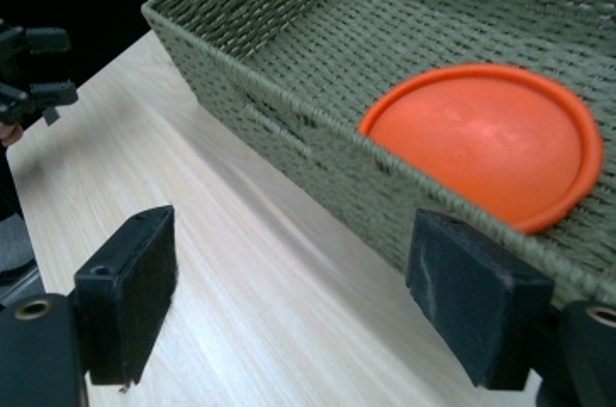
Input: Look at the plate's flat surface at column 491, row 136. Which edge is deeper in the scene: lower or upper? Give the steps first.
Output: Normal (right, down, forward): x=-0.20, y=-0.43, z=-0.88
Result: upper
